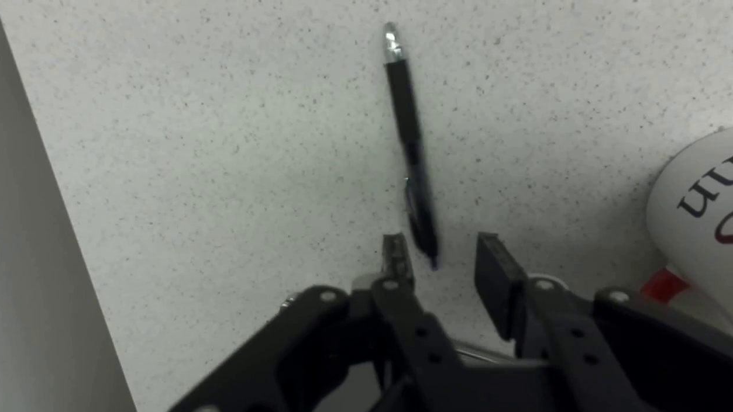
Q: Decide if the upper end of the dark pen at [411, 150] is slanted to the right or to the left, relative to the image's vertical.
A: Left
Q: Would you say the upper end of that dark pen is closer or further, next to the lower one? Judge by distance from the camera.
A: Closer
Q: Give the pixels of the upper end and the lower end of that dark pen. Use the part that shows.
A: [391, 22] and [431, 269]
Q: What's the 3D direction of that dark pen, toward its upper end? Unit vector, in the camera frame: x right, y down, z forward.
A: (-0.19, -0.90, -0.38)
